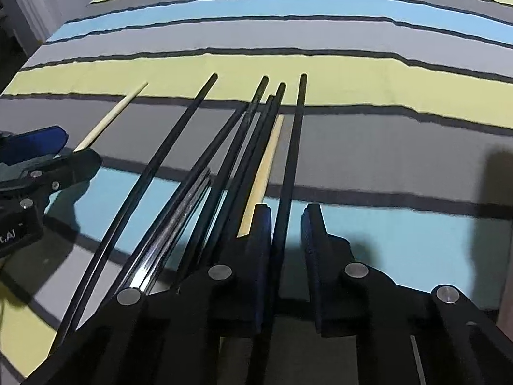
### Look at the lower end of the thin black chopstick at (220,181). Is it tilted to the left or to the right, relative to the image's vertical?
Left.

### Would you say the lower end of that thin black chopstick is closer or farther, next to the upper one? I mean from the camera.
Closer.

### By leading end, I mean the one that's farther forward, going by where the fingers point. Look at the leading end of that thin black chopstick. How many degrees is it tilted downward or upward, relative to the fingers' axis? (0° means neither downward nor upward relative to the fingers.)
Up by 39°.

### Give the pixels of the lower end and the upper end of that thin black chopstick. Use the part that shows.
(179,287) and (266,76)

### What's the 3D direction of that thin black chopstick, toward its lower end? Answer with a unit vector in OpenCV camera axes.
(-0.30, 0.87, -0.40)

